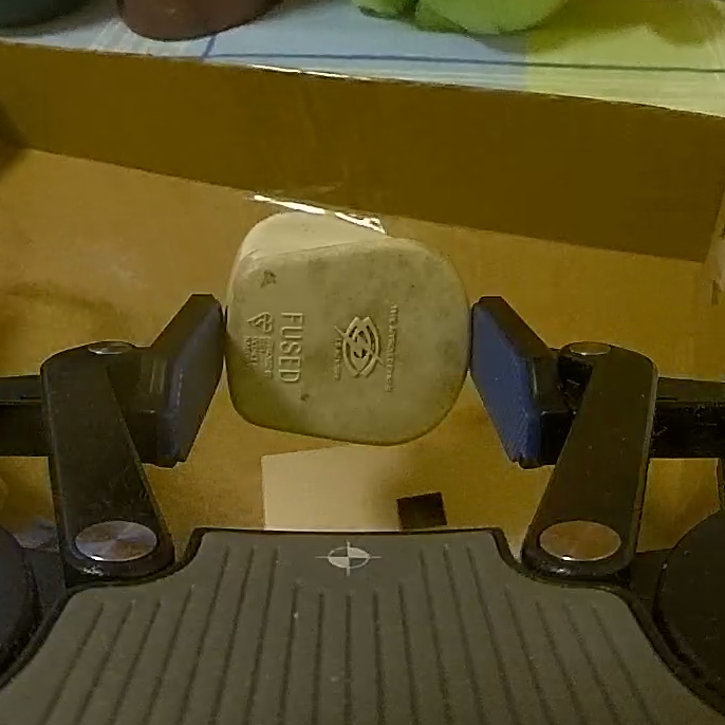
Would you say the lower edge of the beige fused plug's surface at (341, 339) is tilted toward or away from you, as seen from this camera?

Away.

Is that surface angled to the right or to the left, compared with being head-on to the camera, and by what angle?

7° right.

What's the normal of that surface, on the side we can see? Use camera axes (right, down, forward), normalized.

[0.14, 0.22, -0.97]

